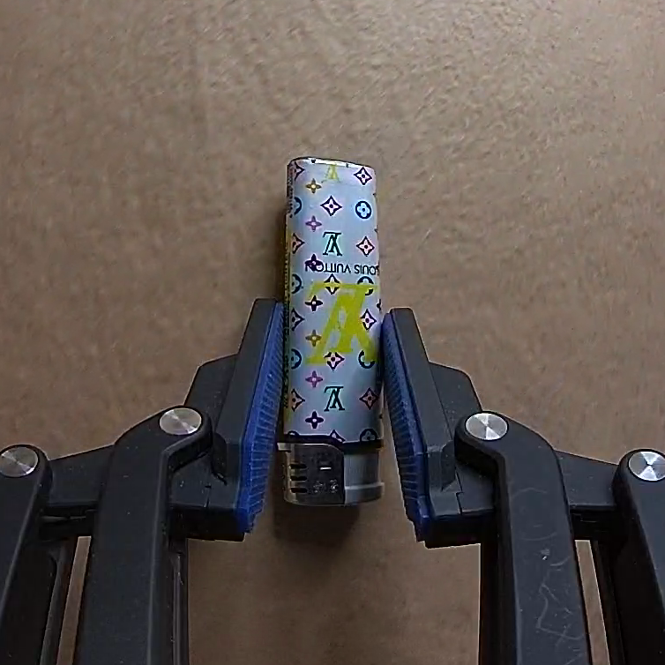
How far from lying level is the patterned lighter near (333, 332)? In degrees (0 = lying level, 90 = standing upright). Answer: 3 deg
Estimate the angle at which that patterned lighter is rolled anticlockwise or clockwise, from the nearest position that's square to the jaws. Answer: Clockwise by 1 deg
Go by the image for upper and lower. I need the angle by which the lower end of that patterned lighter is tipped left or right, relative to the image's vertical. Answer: 0 deg
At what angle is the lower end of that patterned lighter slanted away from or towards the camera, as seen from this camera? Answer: Towards the camera by 10 deg
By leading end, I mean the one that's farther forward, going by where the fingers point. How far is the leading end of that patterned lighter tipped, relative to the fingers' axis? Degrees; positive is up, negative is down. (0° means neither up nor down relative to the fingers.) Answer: 49
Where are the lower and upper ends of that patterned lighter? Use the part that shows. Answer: (332, 505) and (334, 158)
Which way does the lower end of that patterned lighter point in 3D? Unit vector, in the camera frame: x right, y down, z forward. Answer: (-0.01, 0.99, -0.15)
